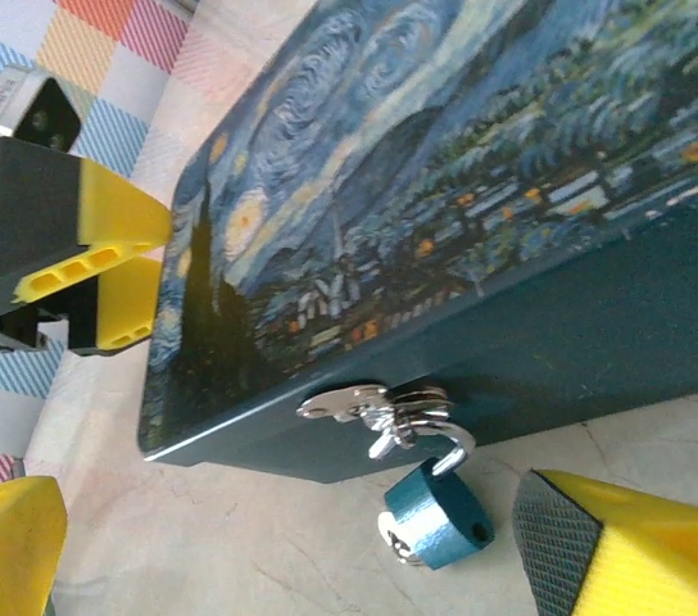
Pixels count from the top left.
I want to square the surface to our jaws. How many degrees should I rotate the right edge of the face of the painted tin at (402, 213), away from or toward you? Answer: turn it away from me by 51 degrees
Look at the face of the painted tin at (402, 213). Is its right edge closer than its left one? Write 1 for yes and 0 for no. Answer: 1
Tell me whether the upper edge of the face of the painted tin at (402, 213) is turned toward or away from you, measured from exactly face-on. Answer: away
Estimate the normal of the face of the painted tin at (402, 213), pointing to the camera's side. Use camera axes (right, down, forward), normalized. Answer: x=-0.71, y=-0.31, z=-0.63
